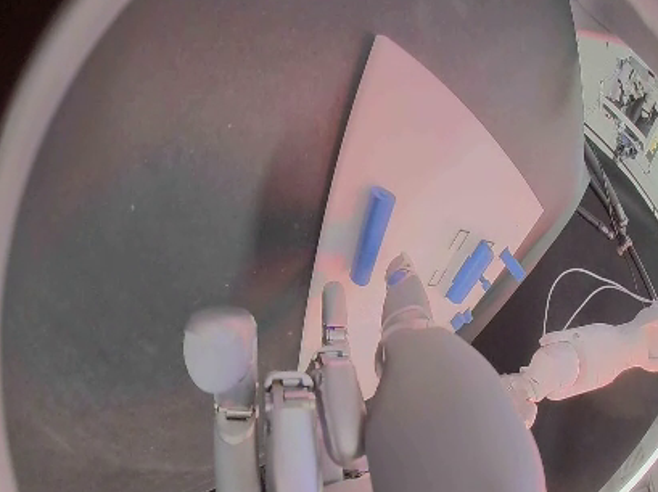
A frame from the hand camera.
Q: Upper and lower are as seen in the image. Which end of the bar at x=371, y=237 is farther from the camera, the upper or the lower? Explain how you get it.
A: Ends: lower x=357, y=284; upper x=385, y=189
Axis, upper to lower (right, down, forward): x=-0.17, y=0.82, z=0.54
Result: the lower end
